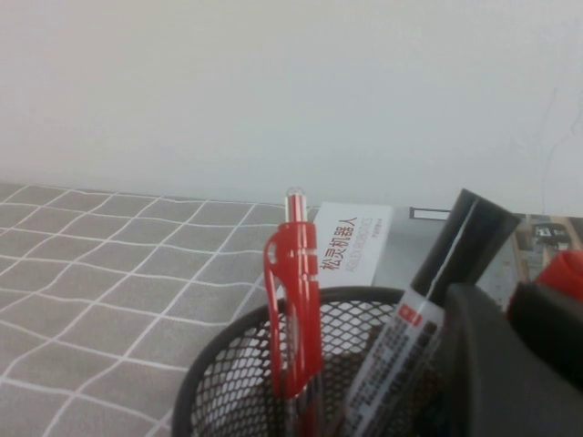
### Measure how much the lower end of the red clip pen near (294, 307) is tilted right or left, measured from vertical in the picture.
2° right

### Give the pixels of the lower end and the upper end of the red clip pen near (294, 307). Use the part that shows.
(299, 436) and (289, 188)

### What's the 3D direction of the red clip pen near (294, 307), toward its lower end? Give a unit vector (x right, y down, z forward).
(0.04, 0.99, -0.14)

